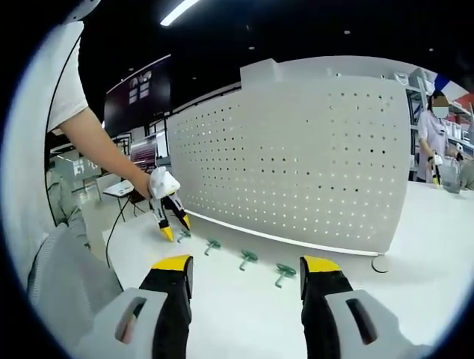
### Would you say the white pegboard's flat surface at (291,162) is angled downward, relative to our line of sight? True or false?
True.

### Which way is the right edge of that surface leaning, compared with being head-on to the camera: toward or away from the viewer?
Toward.

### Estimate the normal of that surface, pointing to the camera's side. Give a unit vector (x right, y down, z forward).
x=-0.59, y=0.25, z=-0.77

